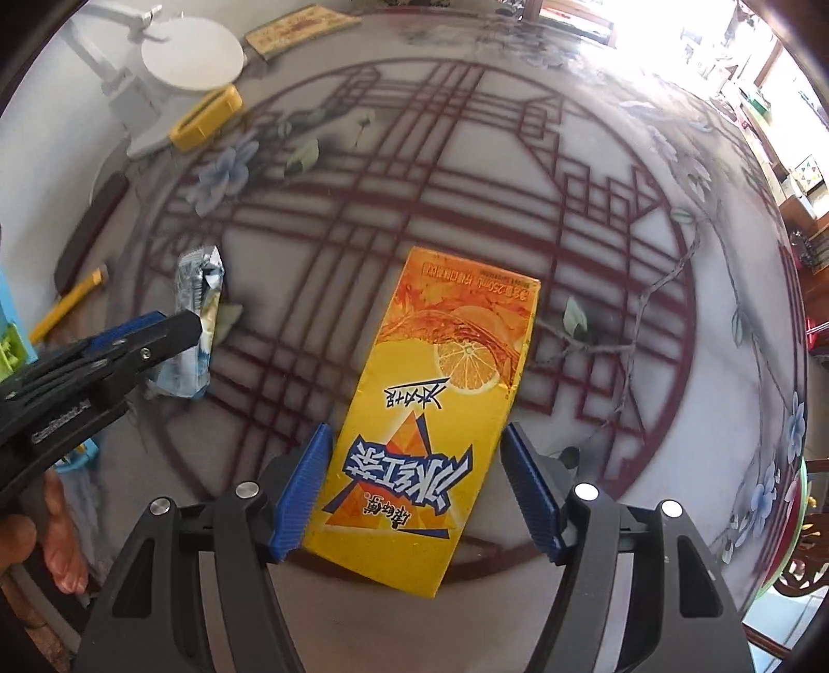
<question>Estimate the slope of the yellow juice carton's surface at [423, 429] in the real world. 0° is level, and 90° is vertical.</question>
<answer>6°</answer>
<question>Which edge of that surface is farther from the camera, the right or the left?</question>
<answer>Left</answer>
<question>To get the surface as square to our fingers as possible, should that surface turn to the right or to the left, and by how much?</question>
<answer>Turn it right by 11°</answer>
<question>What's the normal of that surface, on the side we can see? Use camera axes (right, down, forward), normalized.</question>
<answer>(-0.17, -0.31, -0.94)</answer>
